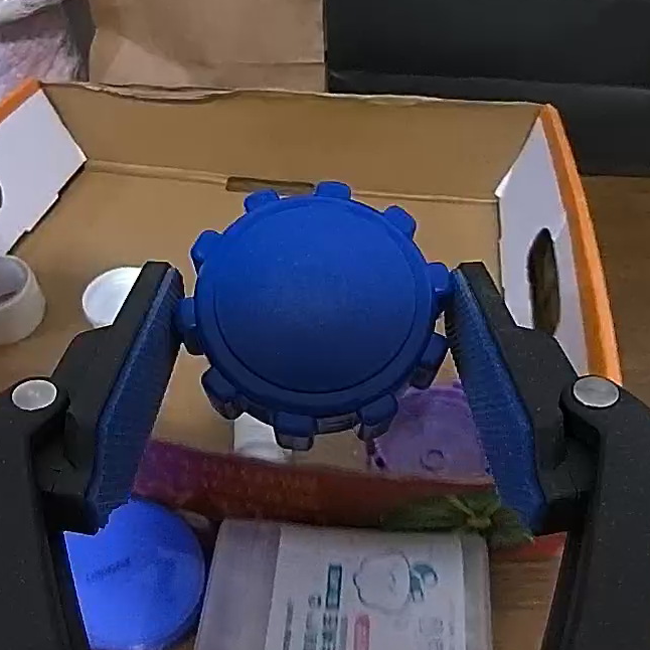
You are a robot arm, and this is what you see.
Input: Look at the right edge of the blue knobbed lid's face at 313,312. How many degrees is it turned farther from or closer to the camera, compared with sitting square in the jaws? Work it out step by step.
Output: Normal (right, down, forward): x=0.04, y=-0.24, z=-0.97
Line between the fingertips: x=1.00, y=0.00, z=0.02
Result: Farther from the camera by 1 deg.
